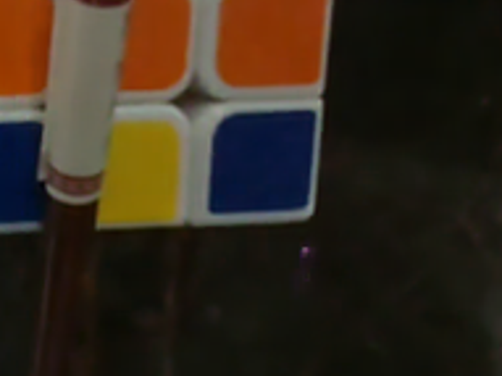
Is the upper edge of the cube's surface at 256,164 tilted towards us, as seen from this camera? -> yes
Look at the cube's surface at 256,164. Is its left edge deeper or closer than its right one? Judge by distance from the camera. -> closer
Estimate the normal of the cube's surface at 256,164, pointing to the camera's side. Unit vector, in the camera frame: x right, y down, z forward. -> (0.31, 0.28, -0.91)
